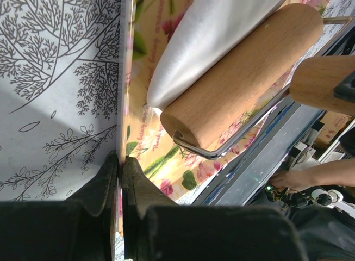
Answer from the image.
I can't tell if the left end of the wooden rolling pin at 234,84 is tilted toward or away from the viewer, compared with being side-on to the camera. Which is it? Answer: Toward the viewer.
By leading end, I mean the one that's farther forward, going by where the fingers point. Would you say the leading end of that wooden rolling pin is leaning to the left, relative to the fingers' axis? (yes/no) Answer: No.
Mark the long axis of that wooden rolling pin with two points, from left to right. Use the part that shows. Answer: 175,140 and 314,9
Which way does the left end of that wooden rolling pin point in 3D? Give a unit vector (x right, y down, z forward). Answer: [-0.69, 0.65, -0.32]
